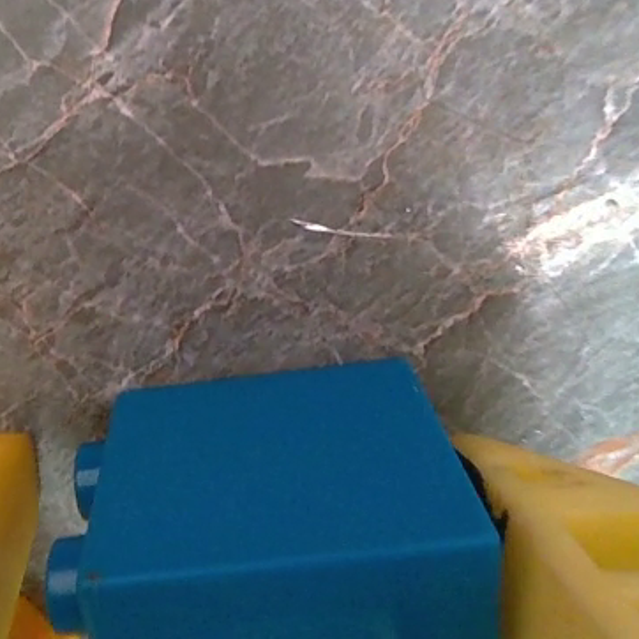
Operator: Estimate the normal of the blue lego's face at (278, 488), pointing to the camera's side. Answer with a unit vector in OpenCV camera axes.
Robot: (-0.01, -0.88, -0.48)
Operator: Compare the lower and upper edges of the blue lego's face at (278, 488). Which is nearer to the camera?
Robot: The lower edge
